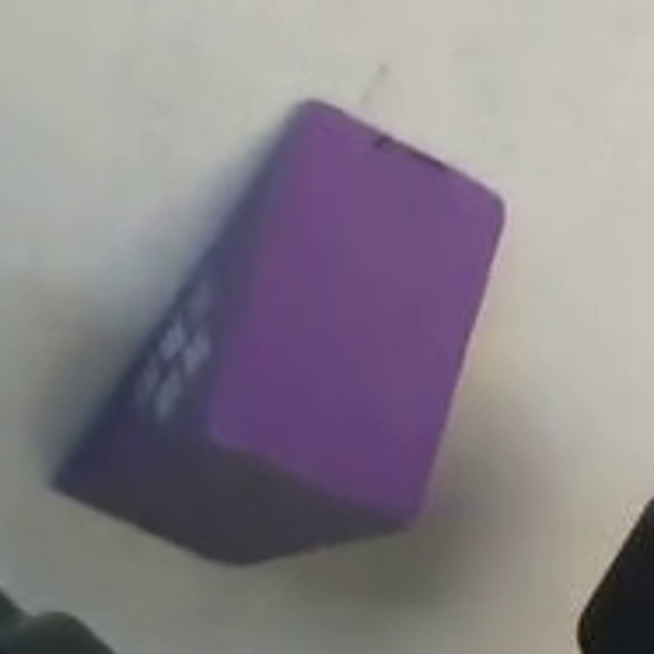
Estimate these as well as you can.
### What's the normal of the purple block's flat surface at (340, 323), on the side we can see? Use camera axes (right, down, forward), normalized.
(0.48, -0.17, -0.86)

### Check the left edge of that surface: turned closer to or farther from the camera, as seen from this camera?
closer

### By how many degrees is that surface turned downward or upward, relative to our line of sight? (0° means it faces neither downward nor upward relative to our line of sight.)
11° up

